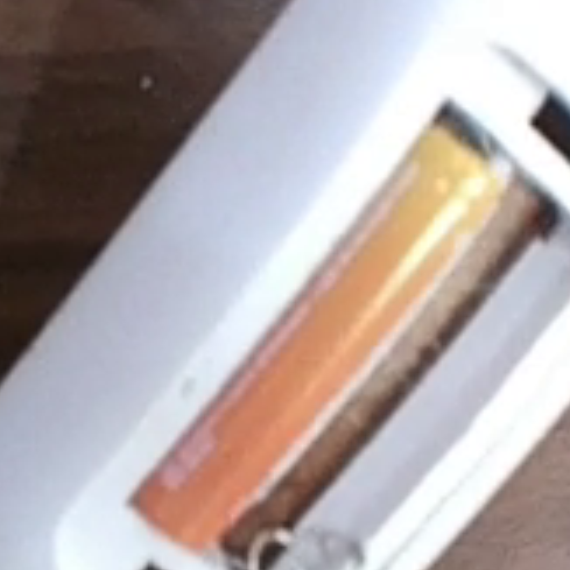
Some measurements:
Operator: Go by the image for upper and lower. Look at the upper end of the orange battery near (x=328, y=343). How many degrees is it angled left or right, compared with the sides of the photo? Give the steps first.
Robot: Ends: upper (x=485, y=144); lower (x=163, y=533)
Result: Right by 40 degrees
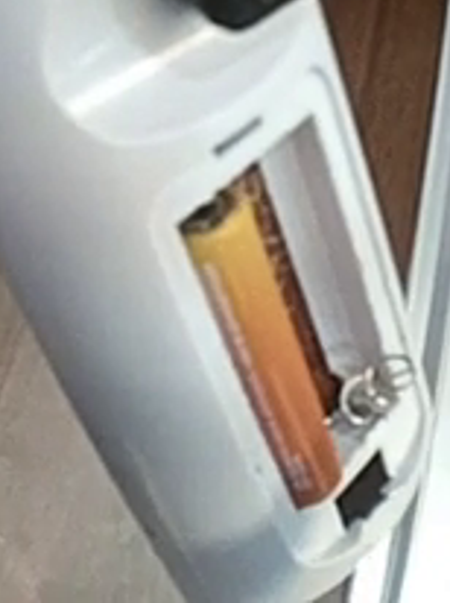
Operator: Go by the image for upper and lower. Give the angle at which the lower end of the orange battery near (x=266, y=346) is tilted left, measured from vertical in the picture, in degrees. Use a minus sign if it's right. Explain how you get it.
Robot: Ends: lower (x=324, y=500); upper (x=211, y=192)
Result: -20
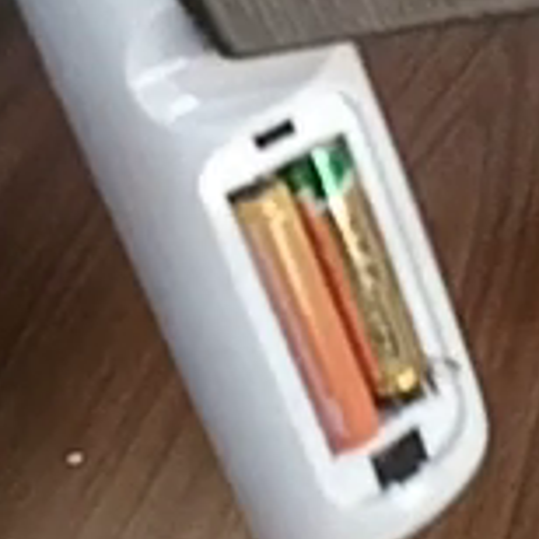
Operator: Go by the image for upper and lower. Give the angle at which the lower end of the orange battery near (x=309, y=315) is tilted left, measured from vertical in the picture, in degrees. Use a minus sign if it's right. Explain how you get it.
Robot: Ends: lower (x=362, y=444); upper (x=256, y=186)
Result: -22
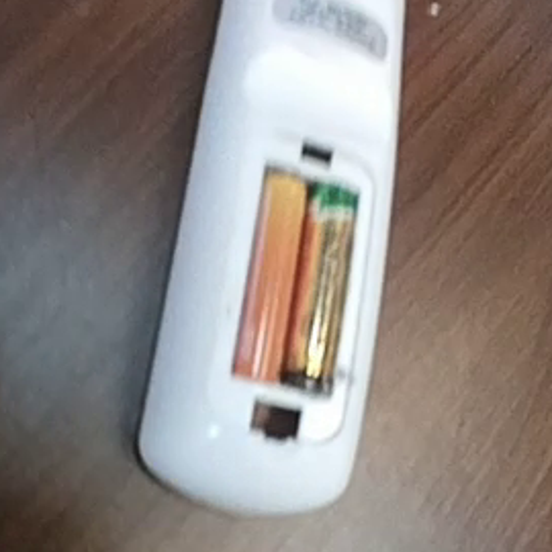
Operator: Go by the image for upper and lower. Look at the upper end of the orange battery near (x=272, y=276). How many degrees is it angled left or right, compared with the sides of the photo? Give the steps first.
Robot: Ends: upper (x=287, y=173); lower (x=255, y=378)
Result: Right by 9 degrees
